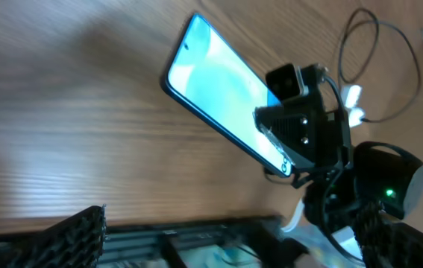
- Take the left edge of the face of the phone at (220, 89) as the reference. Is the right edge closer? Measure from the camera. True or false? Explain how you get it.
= Normal (right, down, forward): x=0.67, y=-0.12, z=-0.73
Result: False
